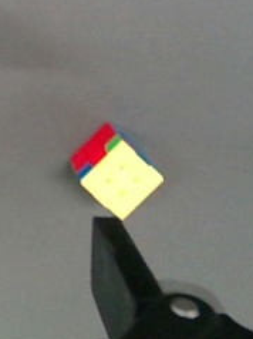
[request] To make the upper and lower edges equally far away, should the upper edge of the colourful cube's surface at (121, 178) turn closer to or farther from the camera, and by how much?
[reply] turn it farther from the camera by 25°
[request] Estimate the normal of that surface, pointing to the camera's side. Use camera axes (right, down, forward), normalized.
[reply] (0.24, 0.39, -0.89)
